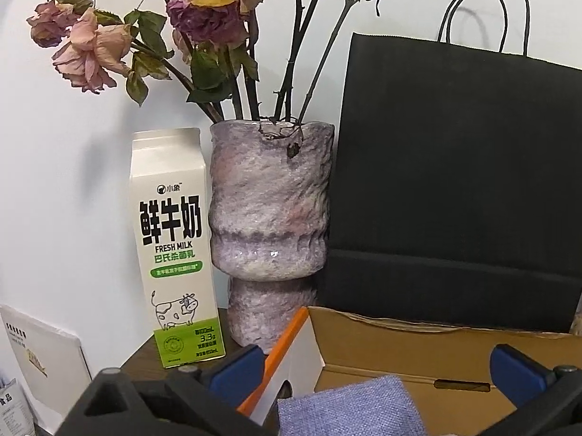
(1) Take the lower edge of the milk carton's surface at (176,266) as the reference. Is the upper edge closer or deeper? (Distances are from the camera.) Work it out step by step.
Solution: Normal (right, down, forward): (0.36, 0.20, -0.91)
Result: closer
